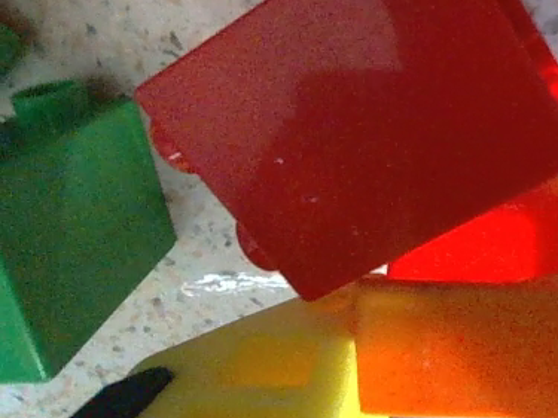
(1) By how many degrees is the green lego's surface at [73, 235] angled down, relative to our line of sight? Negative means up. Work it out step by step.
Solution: Normal (right, down, forward): x=0.91, y=-0.04, z=-0.41
Result: 0
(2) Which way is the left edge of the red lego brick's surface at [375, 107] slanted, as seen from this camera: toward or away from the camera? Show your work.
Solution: Normal (right, down, forward): x=-0.35, y=0.47, z=-0.81
Result: Away from the camera
